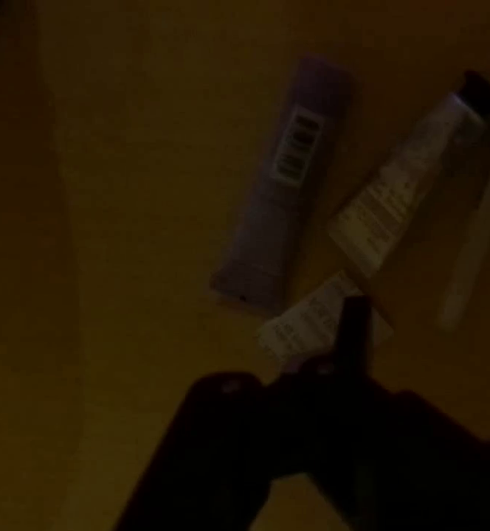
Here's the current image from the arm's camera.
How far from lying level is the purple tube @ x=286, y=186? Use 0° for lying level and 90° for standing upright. 7°
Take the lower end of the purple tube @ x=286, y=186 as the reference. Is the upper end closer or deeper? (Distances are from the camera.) closer
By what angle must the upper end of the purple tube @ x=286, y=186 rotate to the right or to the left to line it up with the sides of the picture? turn it left by 21°
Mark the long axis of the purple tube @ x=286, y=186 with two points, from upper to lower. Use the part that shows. x=332, y=65 and x=240, y=305
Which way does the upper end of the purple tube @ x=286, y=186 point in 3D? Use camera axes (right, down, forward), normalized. x=0.30, y=-0.83, z=-0.46
